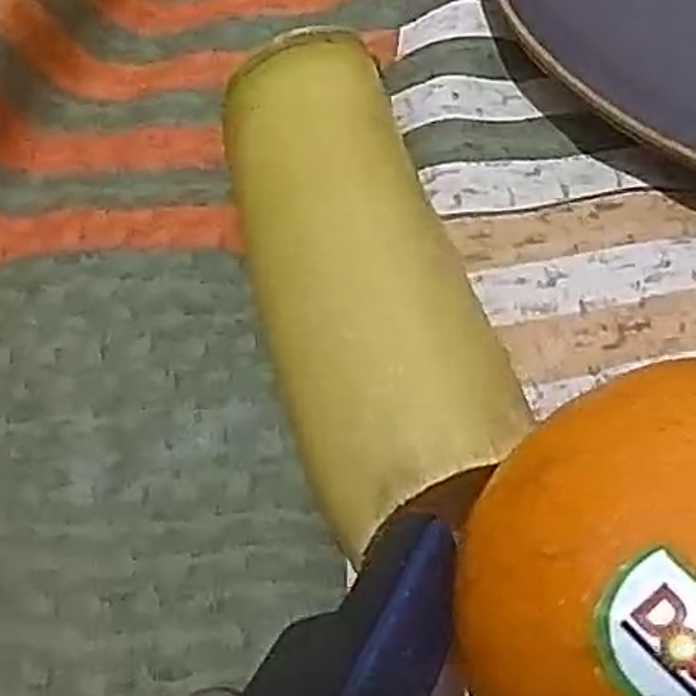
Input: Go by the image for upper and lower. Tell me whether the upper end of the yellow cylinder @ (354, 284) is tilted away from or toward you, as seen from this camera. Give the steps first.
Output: Ends: upper (277, 38); lower (448, 524)
Axis, lower to upper (right, down, forward): (-0.27, -0.76, 0.59)
Result: away from me
